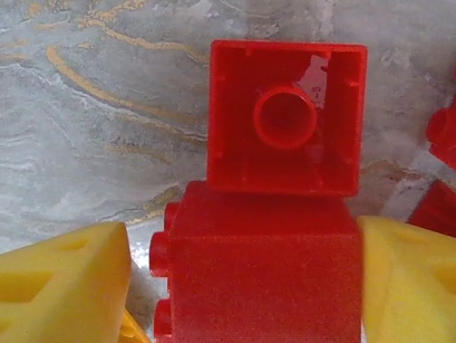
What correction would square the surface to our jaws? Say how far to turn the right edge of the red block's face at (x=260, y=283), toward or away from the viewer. turn it 2° away from the viewer
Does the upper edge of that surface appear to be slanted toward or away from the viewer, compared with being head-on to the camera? toward
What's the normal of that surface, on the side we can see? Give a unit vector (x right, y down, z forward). x=-0.06, y=0.34, z=-0.94
